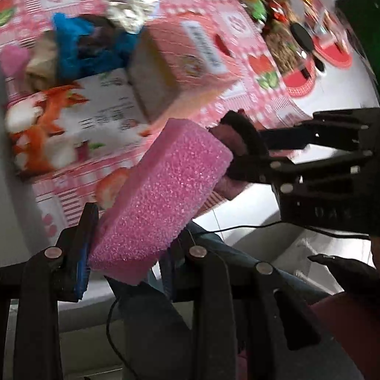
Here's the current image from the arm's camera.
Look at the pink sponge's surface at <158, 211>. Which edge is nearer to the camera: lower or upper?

the upper edge

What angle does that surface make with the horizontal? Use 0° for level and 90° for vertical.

21 degrees

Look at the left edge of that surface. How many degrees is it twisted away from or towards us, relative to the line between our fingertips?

away from us by 4 degrees

